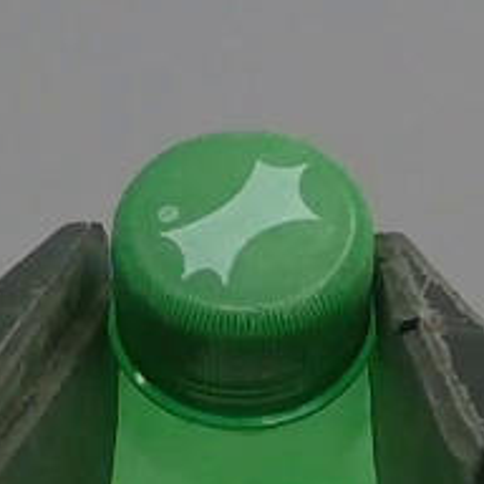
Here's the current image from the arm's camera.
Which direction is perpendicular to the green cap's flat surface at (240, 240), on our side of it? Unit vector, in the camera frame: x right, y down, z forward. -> (0.01, -0.56, -0.83)
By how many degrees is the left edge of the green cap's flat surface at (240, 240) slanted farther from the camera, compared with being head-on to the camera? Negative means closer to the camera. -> -1
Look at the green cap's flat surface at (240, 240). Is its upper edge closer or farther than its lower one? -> farther
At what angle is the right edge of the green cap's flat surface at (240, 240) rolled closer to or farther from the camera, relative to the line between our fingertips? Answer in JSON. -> {"direction": "farther", "degrees": 2}
